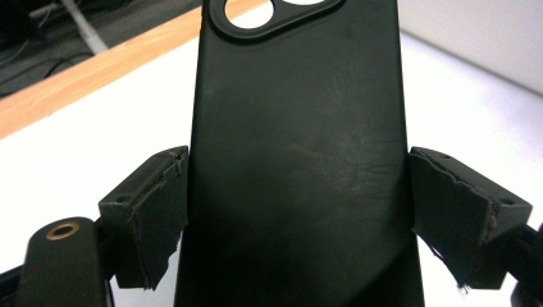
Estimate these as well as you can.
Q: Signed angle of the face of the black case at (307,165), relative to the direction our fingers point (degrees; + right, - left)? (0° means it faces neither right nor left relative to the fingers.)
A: 1
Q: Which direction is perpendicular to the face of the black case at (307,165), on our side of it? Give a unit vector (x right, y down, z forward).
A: [0.02, -0.15, -0.99]
